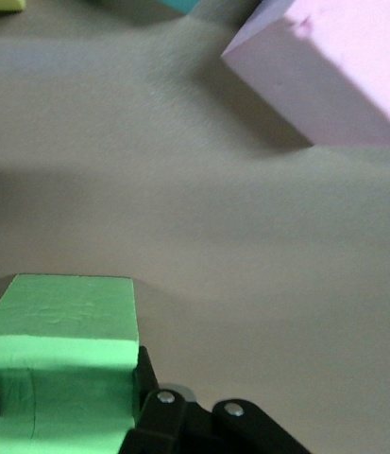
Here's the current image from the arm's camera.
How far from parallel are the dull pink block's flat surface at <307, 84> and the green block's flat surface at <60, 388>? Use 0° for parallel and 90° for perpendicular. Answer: 90°.
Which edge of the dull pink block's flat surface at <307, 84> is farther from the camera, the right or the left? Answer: The left edge.
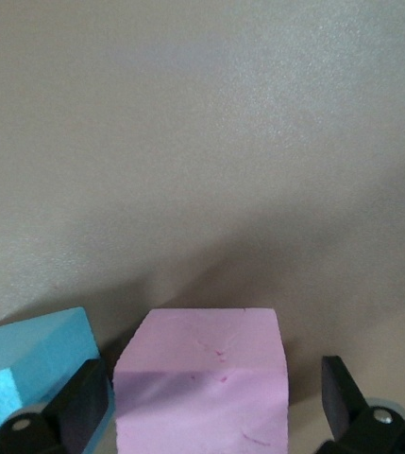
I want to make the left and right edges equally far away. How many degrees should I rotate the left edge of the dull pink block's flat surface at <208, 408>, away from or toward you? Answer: Turn it toward me by 5°.
